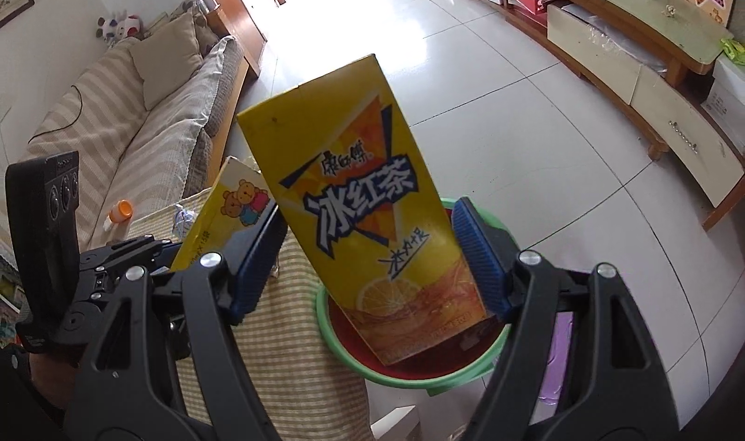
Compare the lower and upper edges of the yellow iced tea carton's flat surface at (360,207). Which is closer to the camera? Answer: Upper.
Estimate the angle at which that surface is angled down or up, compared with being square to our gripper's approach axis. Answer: 15° up.
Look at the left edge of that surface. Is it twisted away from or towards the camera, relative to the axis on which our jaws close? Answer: Towards.
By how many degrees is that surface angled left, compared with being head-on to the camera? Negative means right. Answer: -7
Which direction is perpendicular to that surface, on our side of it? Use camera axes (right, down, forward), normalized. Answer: (0.15, 0.31, -0.94)
